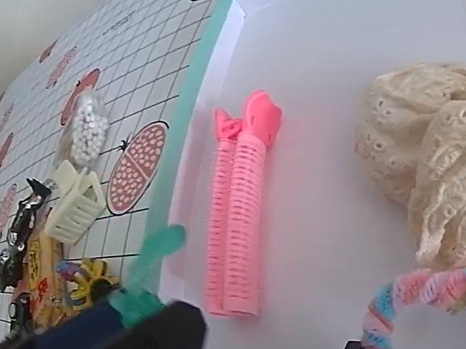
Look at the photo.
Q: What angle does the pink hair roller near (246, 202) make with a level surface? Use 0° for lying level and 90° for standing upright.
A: 0°
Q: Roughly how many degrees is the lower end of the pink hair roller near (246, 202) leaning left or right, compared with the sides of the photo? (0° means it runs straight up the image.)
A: left by 7°
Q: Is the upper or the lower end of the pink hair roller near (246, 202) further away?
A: the upper end
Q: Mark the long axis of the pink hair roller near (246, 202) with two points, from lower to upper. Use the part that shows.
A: (238, 314) and (264, 91)
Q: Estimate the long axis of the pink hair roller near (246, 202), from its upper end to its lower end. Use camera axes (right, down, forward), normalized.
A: (-0.13, 0.88, -0.46)
